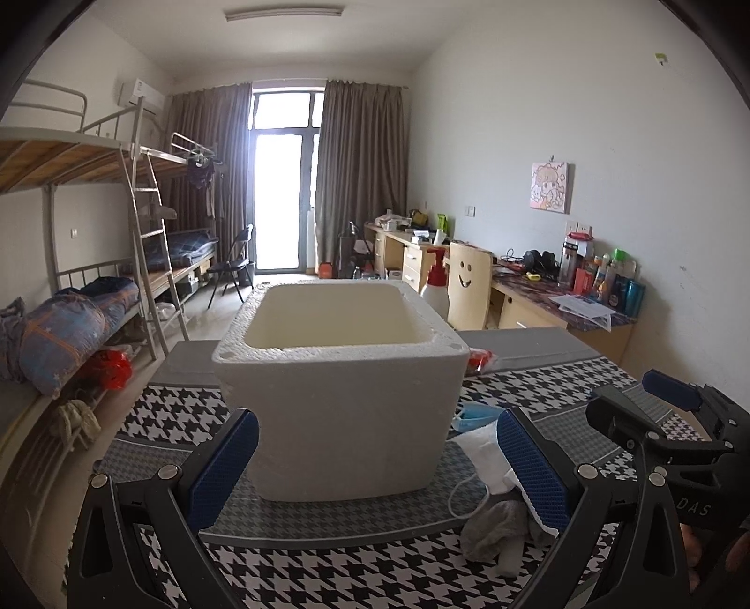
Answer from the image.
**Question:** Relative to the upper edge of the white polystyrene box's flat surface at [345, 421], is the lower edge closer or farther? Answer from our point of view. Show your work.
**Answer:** Normal (right, down, forward): x=0.18, y=0.36, z=-0.92
Result: Farther

